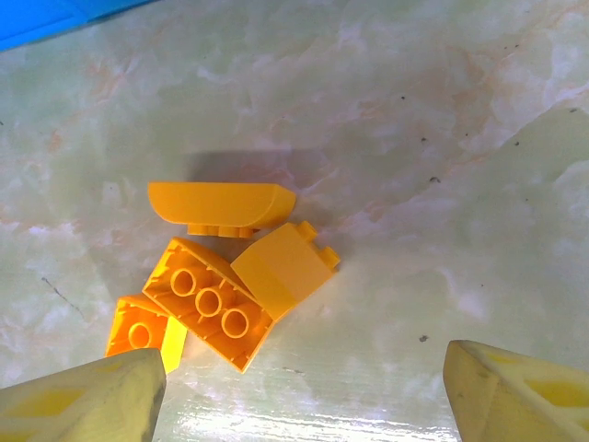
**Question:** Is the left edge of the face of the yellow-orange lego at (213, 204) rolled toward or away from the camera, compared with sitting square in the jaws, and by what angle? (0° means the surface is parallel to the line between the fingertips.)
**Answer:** 14° away.

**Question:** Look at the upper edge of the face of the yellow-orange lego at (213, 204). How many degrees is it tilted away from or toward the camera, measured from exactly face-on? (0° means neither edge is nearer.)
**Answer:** 6° away.

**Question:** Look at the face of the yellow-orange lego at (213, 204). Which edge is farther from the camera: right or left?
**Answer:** Left.

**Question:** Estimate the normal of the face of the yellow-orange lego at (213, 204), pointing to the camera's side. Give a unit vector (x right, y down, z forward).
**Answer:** [-0.27, -0.04, -0.96]

